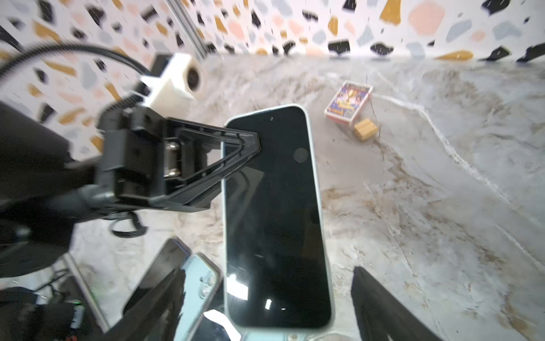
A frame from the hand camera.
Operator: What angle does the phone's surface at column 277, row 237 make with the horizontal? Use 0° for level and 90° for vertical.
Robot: 16 deg
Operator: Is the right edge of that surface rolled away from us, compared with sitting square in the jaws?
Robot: no
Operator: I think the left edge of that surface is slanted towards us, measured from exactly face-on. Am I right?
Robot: no
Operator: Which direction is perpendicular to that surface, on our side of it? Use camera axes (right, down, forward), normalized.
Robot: (-0.24, -0.22, -0.95)
